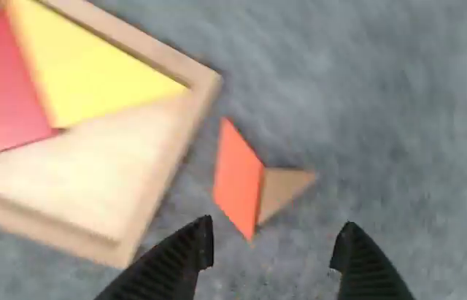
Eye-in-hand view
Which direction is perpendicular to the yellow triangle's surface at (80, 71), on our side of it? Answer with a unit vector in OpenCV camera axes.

(0.15, 0.10, -0.98)

